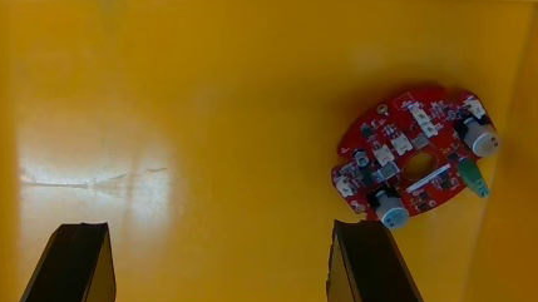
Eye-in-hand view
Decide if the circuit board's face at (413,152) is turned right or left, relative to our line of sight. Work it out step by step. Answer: Normal (right, down, forward): x=0.25, y=0.63, z=-0.73
Result: right
